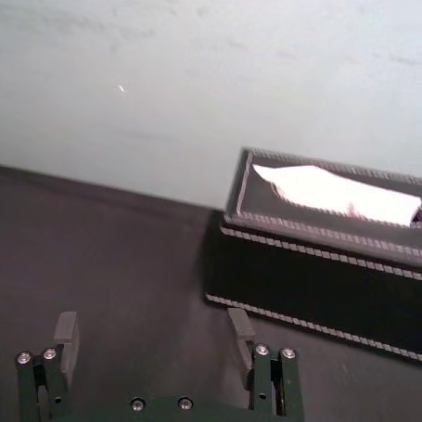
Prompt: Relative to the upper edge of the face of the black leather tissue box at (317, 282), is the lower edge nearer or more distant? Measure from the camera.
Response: More distant.

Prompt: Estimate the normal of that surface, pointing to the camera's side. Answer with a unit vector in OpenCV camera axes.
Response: [-0.18, 0.55, -0.81]

